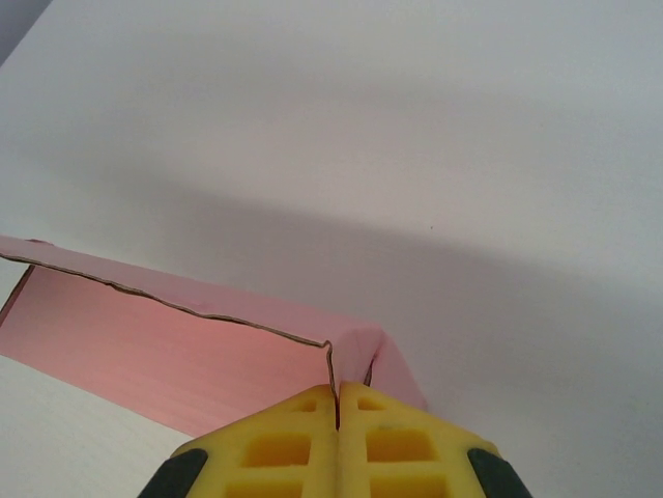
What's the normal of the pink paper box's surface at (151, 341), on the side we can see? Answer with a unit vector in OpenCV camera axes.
[-0.36, -0.17, -0.91]

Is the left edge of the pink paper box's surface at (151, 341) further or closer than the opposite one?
further

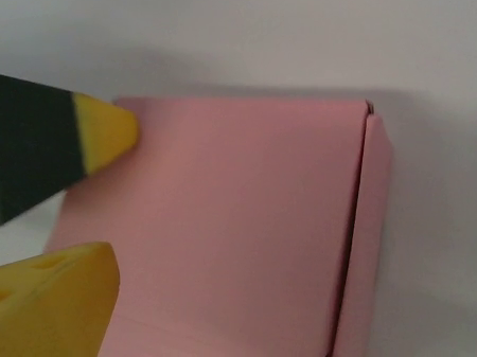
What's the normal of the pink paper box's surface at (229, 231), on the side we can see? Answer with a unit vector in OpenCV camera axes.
[-0.49, -0.26, -0.83]

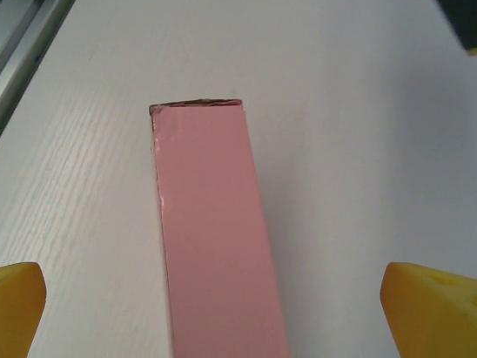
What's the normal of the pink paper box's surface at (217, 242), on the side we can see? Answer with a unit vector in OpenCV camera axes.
[0.21, -0.27, -0.94]

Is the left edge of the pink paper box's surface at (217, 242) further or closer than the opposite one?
closer

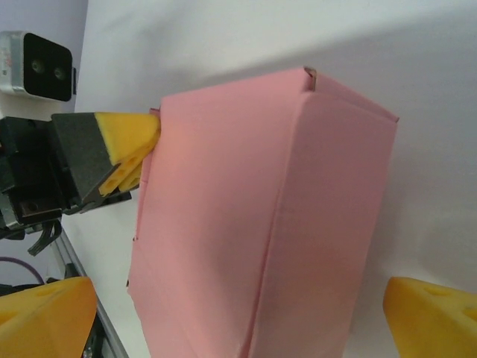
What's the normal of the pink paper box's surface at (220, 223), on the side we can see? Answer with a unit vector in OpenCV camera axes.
[-0.84, -0.13, -0.53]

